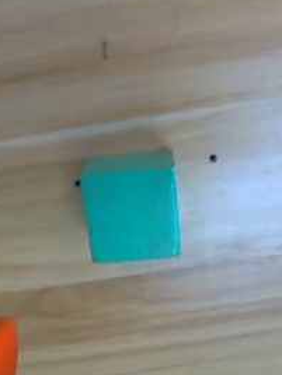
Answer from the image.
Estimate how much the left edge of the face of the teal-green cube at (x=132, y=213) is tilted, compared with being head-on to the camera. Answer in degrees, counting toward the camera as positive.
-3

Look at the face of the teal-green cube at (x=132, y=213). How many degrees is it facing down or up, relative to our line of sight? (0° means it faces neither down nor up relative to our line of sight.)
14° down

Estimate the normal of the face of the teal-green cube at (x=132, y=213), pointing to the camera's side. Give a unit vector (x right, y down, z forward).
x=-0.03, y=0.20, z=-0.98

